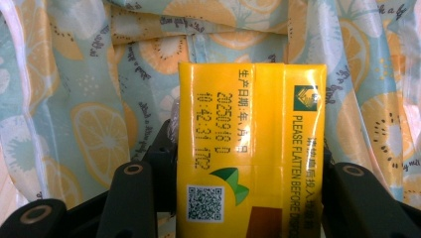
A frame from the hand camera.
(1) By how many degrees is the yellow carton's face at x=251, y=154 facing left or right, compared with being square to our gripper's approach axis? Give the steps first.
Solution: Normal (right, down, forward): [0.01, 0.05, -1.00]
Fingers: [0.00, -0.30, 0.95]
Result: 0 deg
